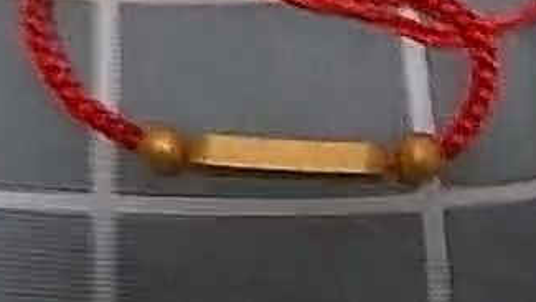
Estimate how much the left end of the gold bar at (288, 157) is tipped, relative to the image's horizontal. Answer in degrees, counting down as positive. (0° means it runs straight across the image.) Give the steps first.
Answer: Ends: left (186, 150); right (389, 161)
Result: -3
